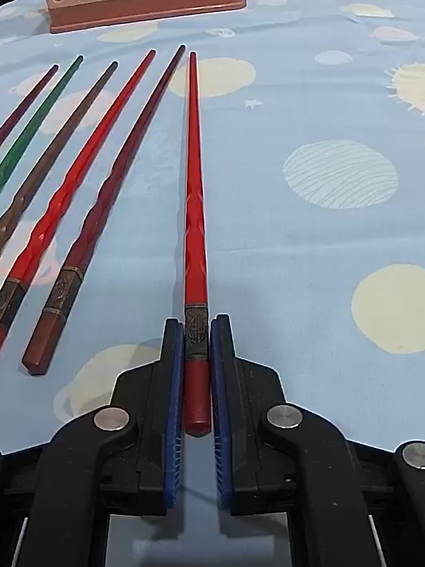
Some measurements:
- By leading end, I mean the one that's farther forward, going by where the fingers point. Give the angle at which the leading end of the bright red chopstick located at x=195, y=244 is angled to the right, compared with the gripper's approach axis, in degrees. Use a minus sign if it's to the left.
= -1
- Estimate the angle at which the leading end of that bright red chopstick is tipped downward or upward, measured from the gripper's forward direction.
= Up by 29 deg.
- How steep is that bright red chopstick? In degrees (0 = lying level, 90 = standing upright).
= 1 deg.
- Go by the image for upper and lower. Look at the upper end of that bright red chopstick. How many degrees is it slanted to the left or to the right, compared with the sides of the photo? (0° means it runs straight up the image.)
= Left by 1 deg.
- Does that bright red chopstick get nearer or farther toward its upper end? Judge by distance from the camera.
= Farther.
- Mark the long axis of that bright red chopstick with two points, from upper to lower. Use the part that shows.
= x=192, y=52 and x=198, y=436
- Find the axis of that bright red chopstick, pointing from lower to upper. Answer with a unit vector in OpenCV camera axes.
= x=-0.04, y=-0.78, z=0.62
